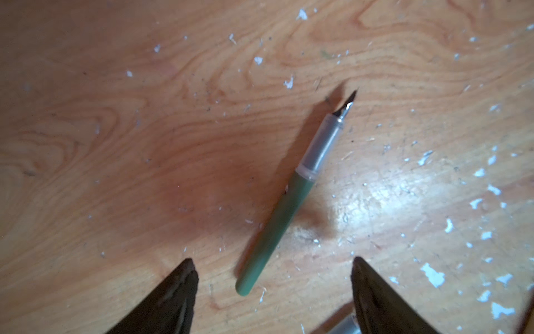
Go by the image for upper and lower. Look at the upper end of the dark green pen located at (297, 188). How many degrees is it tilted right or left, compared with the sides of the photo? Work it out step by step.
Ends: upper (353, 88); lower (238, 294)
Result: right by 29 degrees
